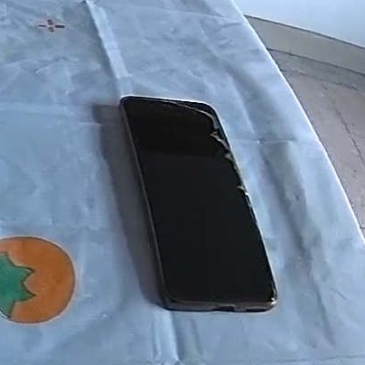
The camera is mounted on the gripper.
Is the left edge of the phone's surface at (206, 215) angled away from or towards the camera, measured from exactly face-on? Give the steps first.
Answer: Normal (right, down, forward): [0.31, -0.65, -0.69]
Result: towards the camera
